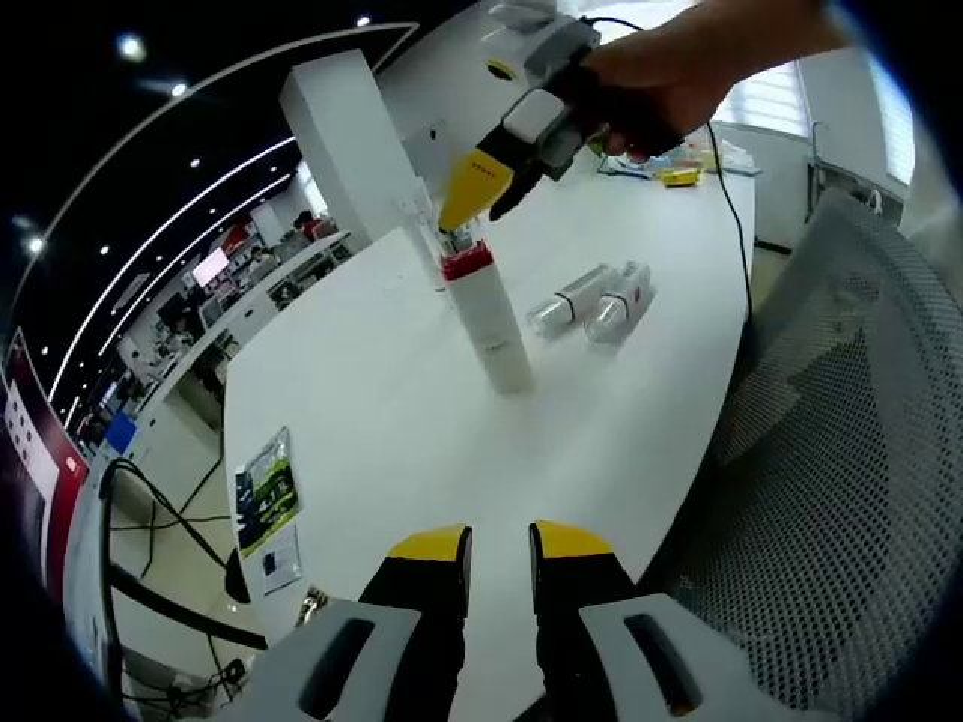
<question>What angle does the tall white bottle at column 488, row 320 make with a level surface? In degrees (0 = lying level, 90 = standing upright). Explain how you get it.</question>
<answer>Ends: upper column 460, row 247; lower column 516, row 394
Axis, lower to upper (right, down, forward): (-0.33, -0.78, -0.53)
Up: (-0.34, -0.73, -0.60)
Result: 85 degrees.</answer>
